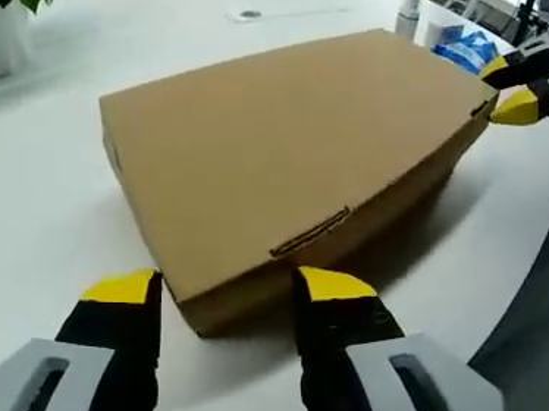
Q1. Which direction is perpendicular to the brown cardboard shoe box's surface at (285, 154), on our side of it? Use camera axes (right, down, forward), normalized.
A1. x=0.07, y=-0.59, z=-0.81

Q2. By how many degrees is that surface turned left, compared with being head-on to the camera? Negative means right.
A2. -7

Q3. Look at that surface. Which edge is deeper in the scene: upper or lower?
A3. Upper.

